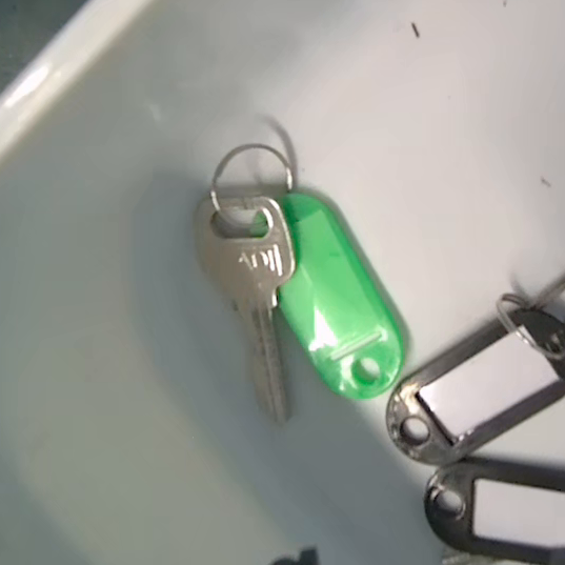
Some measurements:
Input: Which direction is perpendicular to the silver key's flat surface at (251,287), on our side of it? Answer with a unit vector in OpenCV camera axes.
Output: (-0.29, 0.31, -0.91)
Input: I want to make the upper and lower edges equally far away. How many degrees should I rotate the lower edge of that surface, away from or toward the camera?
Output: turn it 19° toward the camera
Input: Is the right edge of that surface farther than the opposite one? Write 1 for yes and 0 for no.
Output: 0
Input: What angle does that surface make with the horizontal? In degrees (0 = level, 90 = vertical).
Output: 3°
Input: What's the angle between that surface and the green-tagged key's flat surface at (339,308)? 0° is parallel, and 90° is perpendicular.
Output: 3°
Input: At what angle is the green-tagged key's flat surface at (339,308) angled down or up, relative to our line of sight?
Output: 18° down
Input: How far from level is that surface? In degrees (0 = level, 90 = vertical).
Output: 3°
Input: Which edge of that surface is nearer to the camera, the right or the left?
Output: right
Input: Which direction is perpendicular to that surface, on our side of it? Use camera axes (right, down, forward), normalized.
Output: (-0.26, 0.28, -0.92)
